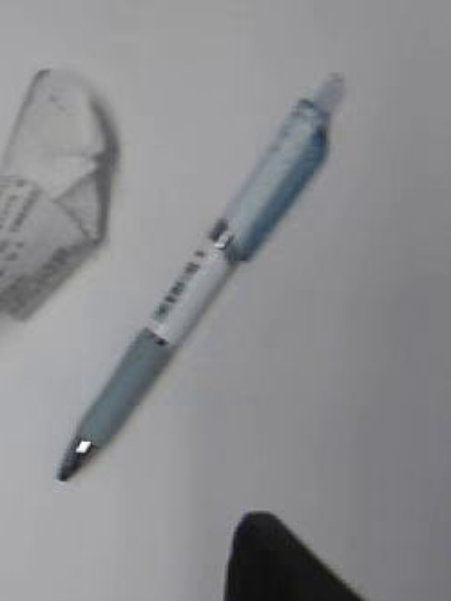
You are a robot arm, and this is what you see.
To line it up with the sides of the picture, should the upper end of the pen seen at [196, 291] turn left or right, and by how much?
turn it left by 37°
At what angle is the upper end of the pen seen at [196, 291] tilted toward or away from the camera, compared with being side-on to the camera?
away from the camera by 4°
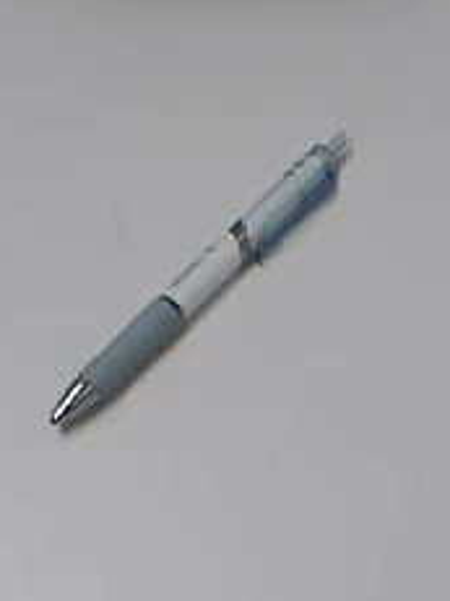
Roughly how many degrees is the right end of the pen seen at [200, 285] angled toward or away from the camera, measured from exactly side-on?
away from the camera by 27°
